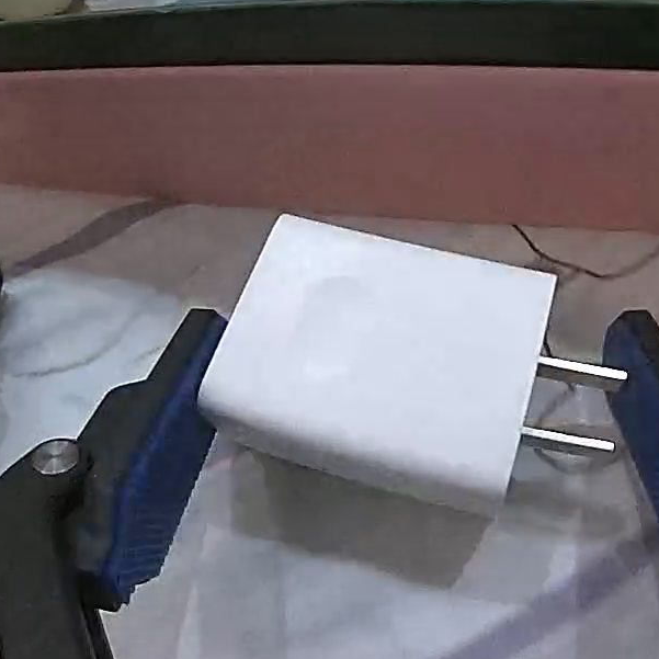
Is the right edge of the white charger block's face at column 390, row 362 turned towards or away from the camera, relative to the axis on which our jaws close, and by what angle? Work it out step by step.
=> Normal (right, down, forward): (-0.16, -0.39, -0.91)
Line between the fingertips: (0.99, 0.02, -0.12)
Result: towards by 4 deg
